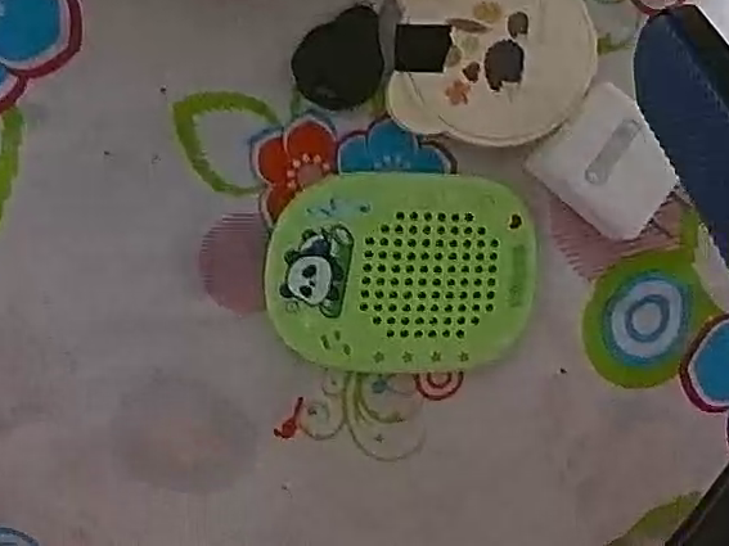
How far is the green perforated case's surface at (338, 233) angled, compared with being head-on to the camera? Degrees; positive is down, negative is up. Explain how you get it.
Normal (right, down, forward): x=0.10, y=0.10, z=-0.99
Result: 3

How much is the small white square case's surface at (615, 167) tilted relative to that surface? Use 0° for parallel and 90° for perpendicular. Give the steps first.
Normal (right, down, forward): x=0.09, y=0.09, z=-0.99
Other normal: x=0.10, y=0.10, z=-0.99
Result: 1 degree.

